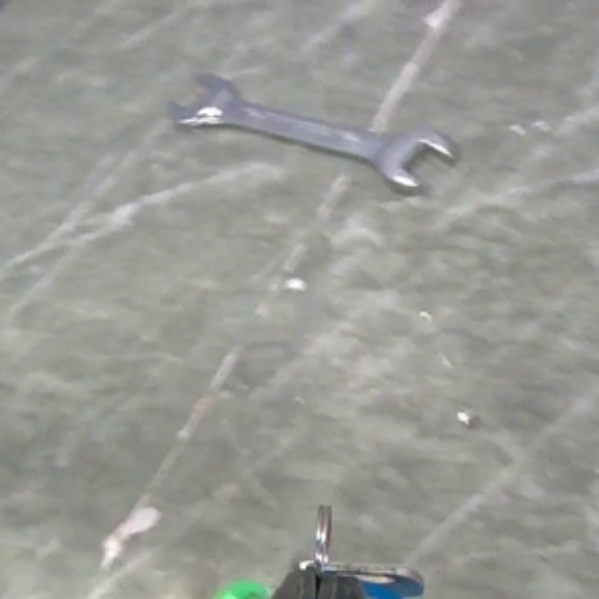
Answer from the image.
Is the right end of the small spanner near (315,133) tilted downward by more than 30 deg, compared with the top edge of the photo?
Nope.
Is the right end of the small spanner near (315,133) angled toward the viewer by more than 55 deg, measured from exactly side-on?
Nope.
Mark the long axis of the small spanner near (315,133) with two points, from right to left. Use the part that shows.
(453,172) and (172,93)
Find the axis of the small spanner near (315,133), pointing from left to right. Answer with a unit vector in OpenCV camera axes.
(0.73, 0.30, -0.61)
